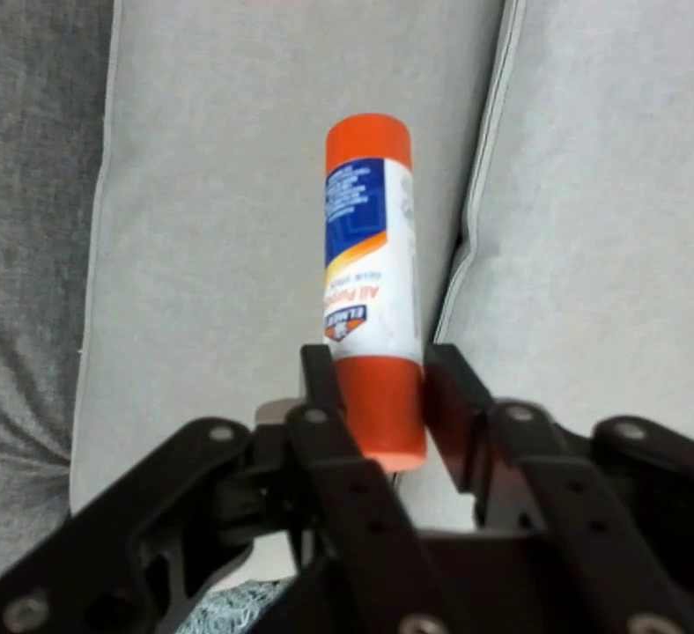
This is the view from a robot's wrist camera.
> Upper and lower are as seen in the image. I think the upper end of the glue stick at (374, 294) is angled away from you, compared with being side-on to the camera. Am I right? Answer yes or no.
yes
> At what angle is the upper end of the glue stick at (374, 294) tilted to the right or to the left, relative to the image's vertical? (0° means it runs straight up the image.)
3 degrees left
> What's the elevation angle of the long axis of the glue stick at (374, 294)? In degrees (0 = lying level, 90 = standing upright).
44 degrees
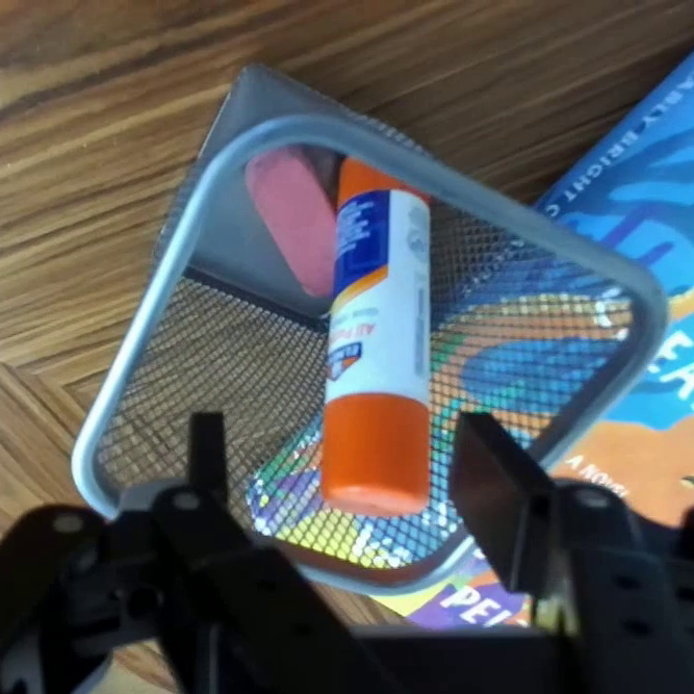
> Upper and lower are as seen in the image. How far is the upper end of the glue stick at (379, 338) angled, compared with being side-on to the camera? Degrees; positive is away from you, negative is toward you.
26
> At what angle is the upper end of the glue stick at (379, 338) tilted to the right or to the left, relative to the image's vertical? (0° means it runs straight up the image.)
2 degrees right
